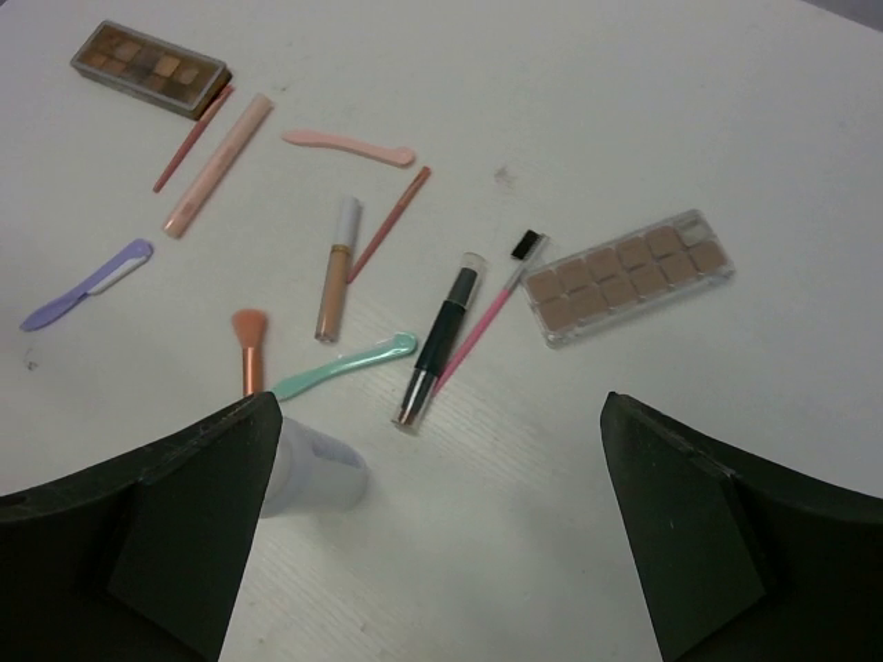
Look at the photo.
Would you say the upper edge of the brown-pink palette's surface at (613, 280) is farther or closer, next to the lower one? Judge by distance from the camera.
farther
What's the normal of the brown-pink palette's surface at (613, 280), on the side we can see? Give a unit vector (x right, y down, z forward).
[-0.07, -0.30, -0.95]
